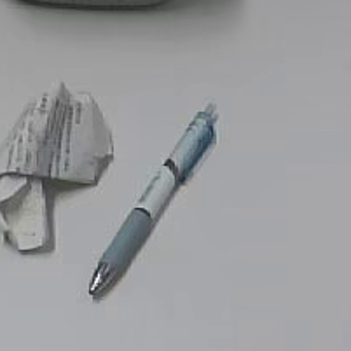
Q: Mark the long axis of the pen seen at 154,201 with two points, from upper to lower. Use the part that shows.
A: 218,108 and 90,294
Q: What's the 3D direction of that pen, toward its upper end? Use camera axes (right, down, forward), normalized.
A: [0.43, -0.63, 0.65]
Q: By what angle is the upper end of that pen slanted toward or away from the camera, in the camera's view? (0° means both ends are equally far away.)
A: 39 degrees away
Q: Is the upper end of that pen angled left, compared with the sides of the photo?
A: no
